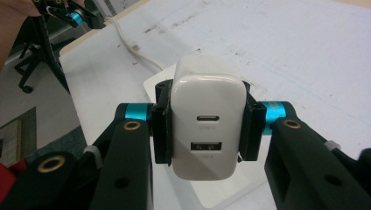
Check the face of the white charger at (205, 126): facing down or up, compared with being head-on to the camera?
down

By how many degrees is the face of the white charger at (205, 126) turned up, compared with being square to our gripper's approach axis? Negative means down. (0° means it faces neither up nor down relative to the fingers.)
-2

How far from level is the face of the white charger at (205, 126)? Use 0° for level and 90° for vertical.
57°

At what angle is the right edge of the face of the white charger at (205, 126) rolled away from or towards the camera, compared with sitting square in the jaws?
towards by 2°

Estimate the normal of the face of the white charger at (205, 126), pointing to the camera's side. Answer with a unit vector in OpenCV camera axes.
[-0.03, 0.34, -0.94]

